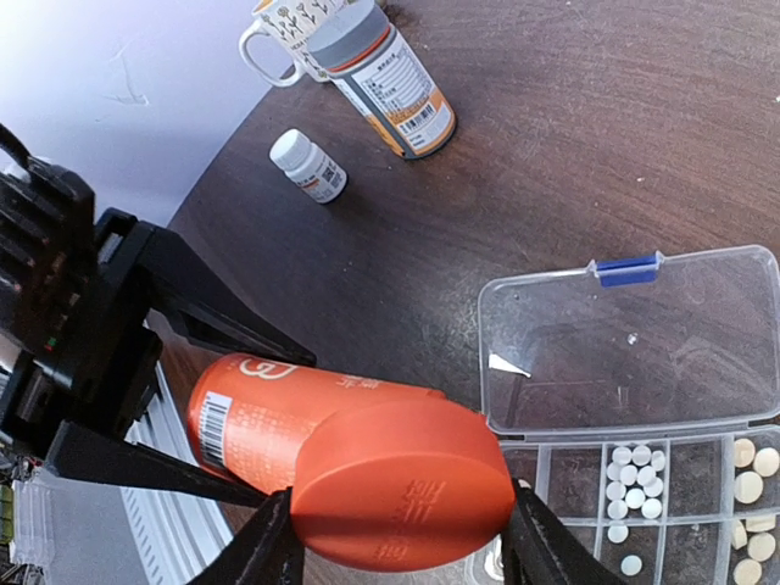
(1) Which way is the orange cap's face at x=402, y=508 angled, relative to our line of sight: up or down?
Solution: Down.
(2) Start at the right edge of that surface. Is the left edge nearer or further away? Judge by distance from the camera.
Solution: Nearer.
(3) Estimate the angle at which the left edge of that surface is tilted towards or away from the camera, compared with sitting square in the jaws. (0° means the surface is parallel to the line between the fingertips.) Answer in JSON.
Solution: {"direction": "towards", "degrees": 5}
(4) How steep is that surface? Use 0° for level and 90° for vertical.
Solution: 60 deg.
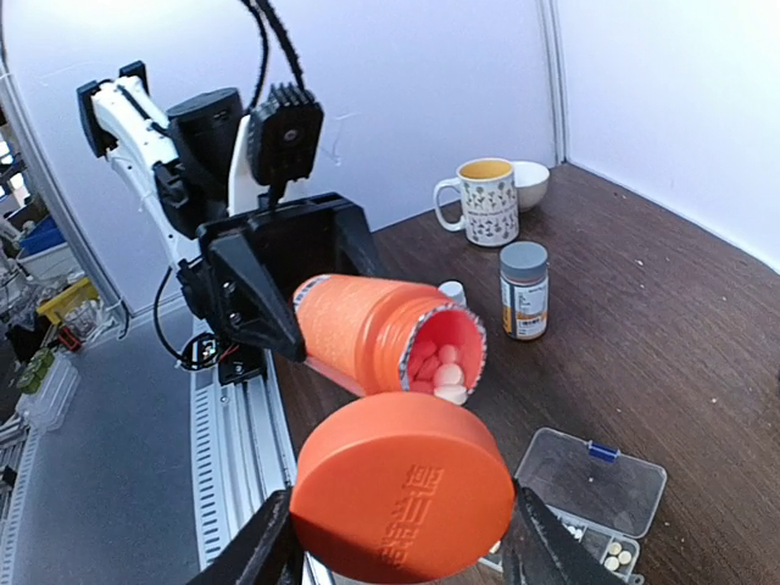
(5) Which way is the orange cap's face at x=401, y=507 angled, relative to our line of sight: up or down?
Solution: Down.
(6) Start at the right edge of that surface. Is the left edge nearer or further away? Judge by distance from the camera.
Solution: Nearer.
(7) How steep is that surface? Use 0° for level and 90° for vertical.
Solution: 64 deg.
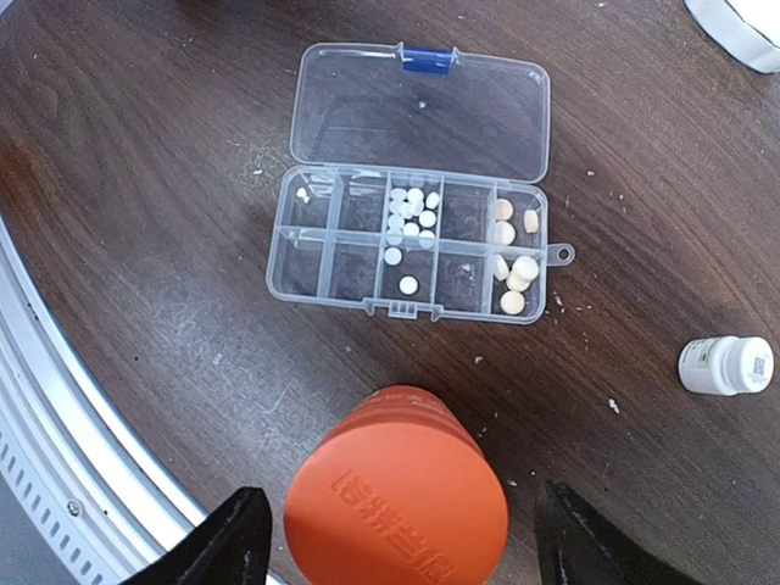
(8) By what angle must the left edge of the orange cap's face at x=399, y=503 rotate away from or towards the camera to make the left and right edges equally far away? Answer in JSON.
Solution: {"turn": "towards", "degrees": 2}
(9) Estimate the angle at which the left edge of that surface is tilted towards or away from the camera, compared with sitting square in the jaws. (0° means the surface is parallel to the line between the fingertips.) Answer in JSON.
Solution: {"direction": "away", "degrees": 1}
